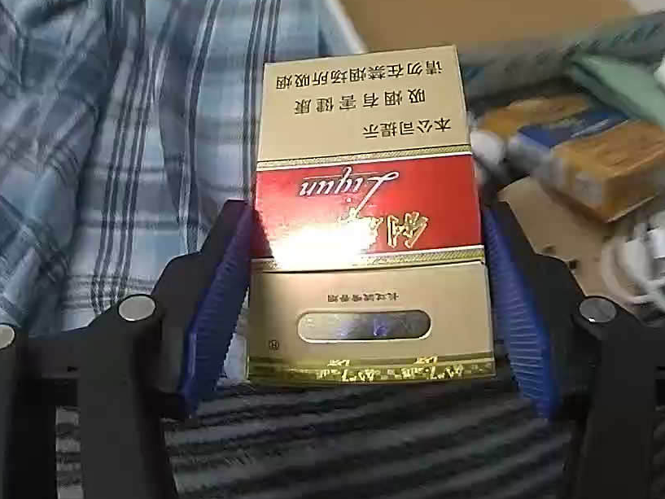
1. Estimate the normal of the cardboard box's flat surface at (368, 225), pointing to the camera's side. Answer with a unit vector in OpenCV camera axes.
x=-0.20, y=-0.25, z=-0.95
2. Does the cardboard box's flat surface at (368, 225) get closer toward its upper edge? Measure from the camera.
No
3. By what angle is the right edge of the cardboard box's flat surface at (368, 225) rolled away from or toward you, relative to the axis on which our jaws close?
9° toward me
